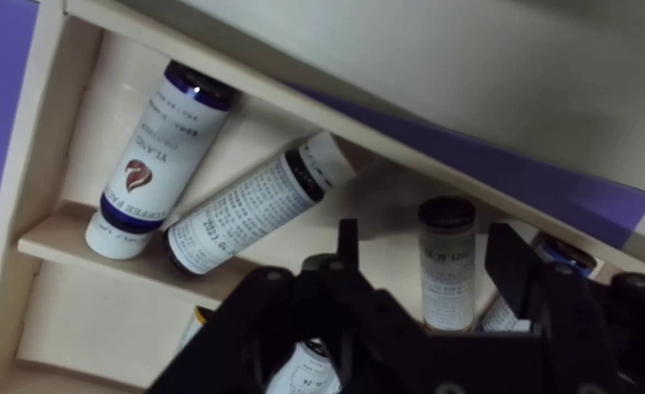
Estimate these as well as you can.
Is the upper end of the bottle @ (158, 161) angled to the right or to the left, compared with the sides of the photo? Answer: Right
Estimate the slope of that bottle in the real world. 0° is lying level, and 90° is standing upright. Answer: 2 degrees
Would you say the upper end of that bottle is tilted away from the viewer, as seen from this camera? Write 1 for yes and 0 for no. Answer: 0
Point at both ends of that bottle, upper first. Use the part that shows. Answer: (207, 72) and (105, 256)
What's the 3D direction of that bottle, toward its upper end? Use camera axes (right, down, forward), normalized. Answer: x=0.55, y=-0.77, z=-0.32
